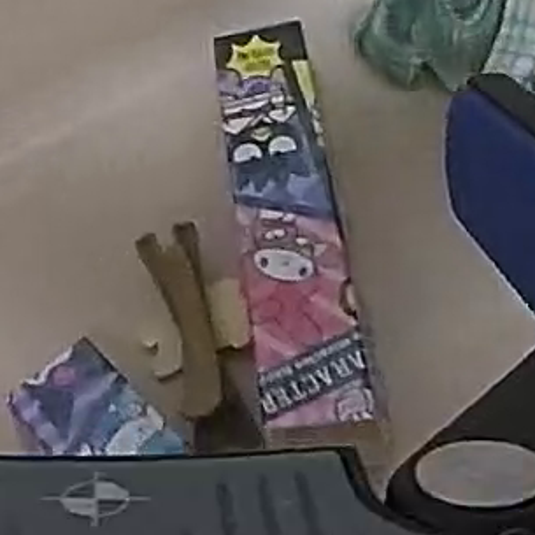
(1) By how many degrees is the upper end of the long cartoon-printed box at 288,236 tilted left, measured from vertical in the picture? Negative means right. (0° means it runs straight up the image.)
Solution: 9
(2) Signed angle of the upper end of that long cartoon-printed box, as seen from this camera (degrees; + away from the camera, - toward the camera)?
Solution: 32
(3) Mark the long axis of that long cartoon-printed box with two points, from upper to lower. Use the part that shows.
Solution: 253,28 and 321,442
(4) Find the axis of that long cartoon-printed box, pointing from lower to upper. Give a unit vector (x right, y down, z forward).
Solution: x=-0.13, y=-0.86, z=0.50
